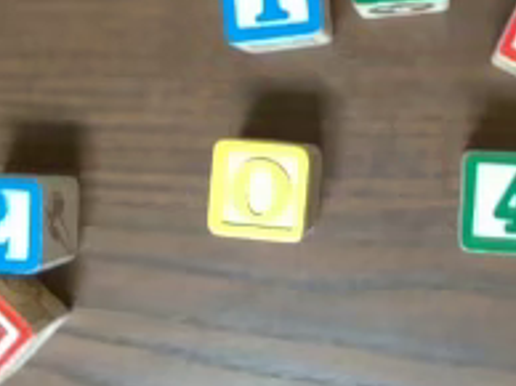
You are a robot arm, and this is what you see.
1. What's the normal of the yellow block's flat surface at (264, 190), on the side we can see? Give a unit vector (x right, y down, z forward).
(-0.19, 0.06, -0.98)
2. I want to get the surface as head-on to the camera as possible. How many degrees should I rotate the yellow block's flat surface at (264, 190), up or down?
turn it 3° up
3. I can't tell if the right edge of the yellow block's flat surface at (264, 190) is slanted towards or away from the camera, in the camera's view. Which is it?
towards
